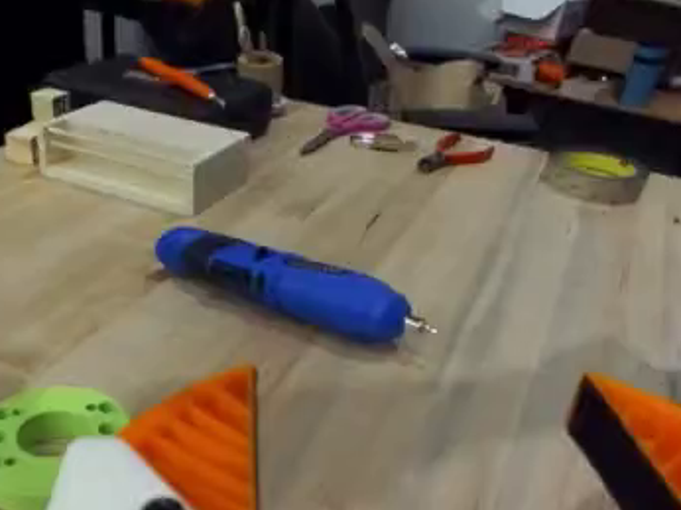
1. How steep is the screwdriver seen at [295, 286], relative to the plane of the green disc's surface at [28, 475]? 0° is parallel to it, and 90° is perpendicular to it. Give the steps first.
Ends: right [436, 331]; left [157, 241]
Axis, left to right (right, down, forward): x=0.89, y=0.27, z=-0.36
Other normal: x=0.12, y=-0.89, z=-0.44
Result: 1°
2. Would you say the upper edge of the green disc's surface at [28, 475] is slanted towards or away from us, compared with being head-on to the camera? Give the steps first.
Normal (right, down, forward): x=0.12, y=-0.89, z=-0.44
Result: Away from us
